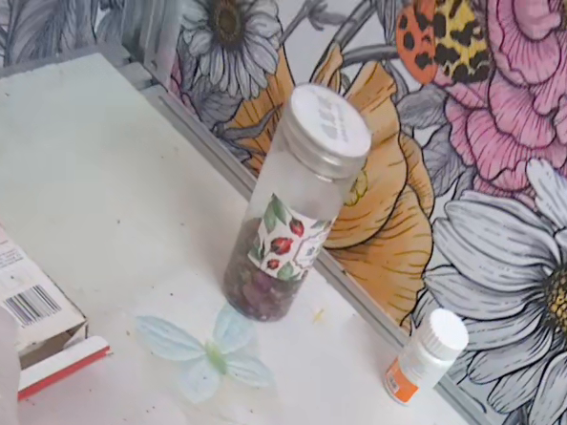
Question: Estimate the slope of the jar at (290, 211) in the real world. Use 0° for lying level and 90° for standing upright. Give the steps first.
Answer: Ends: upper (341, 97); lower (244, 314)
Axis, lower to upper (right, down, forward): (0.40, -0.75, -0.52)
Up: (0.36, -0.73, -0.58)
Result: 86 deg

